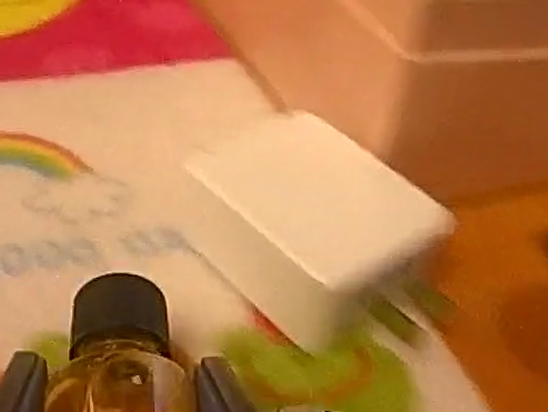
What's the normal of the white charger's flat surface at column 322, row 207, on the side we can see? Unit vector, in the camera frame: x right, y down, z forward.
x=0.16, y=-0.73, z=-0.66

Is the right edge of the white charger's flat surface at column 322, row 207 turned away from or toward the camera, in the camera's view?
away

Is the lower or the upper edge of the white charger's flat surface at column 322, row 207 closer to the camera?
lower

